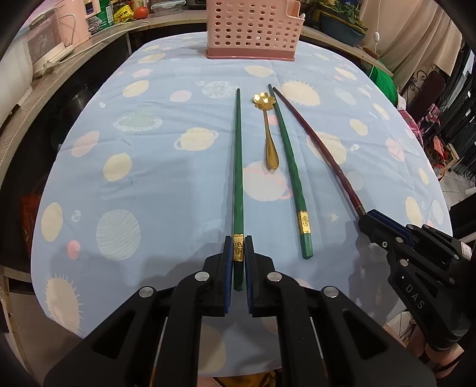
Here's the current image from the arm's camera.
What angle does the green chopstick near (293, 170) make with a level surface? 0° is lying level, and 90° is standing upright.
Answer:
1 deg
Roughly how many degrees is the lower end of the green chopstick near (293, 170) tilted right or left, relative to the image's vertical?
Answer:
13 deg right
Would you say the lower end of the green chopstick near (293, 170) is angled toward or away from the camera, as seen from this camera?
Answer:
toward the camera
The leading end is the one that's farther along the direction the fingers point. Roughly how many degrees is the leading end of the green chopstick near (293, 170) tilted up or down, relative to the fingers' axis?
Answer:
48 deg up
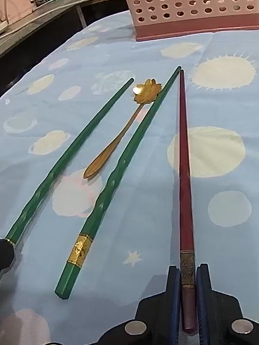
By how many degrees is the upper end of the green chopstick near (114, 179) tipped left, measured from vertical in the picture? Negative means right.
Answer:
-27
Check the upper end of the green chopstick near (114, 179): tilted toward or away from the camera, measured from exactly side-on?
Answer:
away from the camera
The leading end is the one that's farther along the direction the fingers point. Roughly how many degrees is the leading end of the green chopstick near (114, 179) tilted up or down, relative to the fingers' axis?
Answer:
43 deg up
